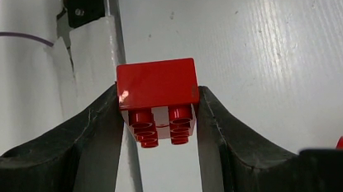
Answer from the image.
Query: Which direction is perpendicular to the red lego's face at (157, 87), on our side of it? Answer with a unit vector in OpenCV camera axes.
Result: (-0.02, -0.29, -0.96)
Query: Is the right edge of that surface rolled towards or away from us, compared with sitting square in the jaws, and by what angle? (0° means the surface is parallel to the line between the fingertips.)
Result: 0°
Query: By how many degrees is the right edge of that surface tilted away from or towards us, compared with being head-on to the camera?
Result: 4° towards
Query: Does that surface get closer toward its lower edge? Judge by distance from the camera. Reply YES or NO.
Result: YES
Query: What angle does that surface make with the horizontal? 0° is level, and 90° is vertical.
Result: 39°
